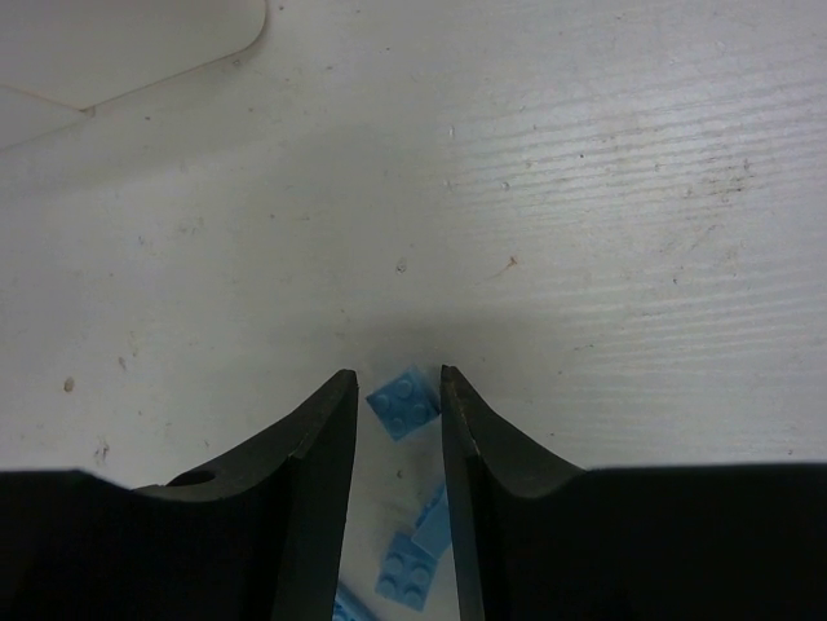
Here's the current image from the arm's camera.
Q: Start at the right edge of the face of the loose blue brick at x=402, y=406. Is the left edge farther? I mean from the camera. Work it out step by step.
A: Normal (right, down, forward): (-0.21, 0.00, -0.98)
Result: Yep
